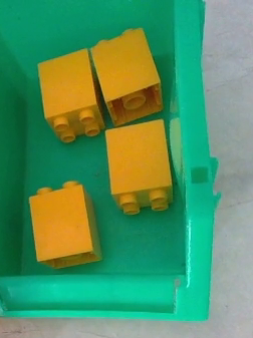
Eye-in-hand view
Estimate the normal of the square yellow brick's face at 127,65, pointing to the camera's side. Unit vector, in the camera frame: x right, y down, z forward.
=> (-0.14, -0.35, -0.92)
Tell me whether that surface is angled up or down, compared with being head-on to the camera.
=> up
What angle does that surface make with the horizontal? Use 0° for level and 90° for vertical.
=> 1°
